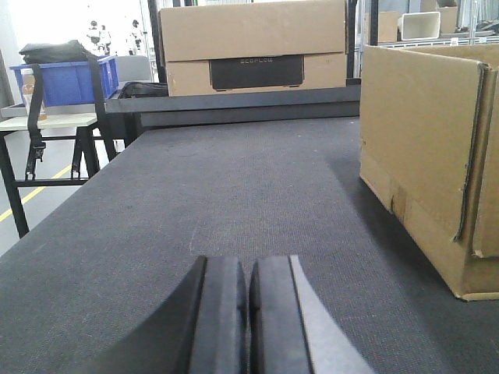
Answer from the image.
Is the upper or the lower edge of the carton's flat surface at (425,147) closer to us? upper
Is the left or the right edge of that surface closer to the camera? right
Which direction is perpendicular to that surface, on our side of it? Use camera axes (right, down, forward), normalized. x=-1.00, y=0.10, z=0.02
